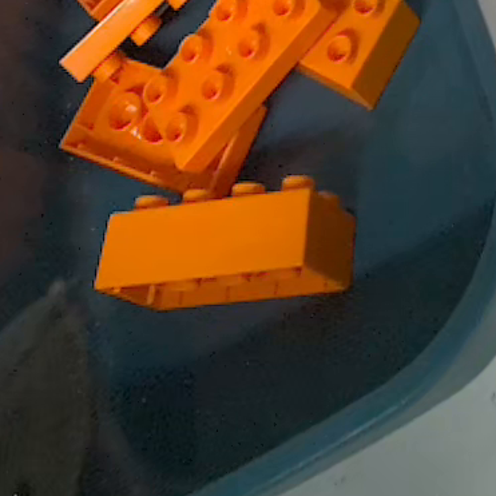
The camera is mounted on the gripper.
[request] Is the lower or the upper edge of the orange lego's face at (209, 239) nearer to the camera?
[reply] Lower.
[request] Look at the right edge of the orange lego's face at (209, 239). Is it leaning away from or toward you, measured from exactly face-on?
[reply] Toward.
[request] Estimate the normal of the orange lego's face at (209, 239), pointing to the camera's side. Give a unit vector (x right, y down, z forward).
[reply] x=-0.50, y=-0.23, z=-0.84
